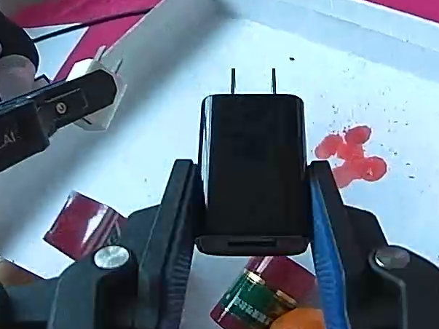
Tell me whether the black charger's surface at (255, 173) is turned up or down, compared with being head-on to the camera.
Up.

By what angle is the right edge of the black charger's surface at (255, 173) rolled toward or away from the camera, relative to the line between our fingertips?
6 degrees away.

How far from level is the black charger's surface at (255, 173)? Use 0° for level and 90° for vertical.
30 degrees.

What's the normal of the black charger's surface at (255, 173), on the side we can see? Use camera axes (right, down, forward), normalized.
[0.04, -0.36, -0.93]

